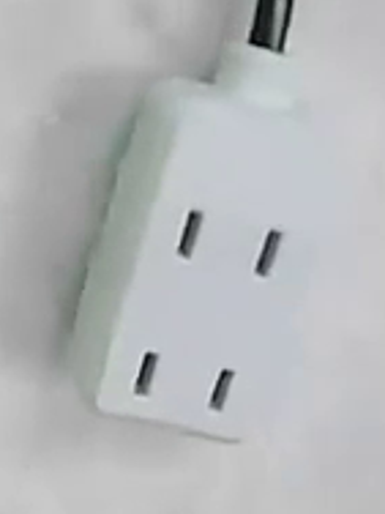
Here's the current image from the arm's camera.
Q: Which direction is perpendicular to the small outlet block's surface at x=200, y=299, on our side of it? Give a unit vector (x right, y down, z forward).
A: [0.22, 0.24, -0.95]
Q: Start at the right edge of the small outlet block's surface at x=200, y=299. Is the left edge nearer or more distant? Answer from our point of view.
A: Nearer
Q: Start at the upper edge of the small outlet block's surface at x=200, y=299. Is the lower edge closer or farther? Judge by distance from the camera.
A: Farther
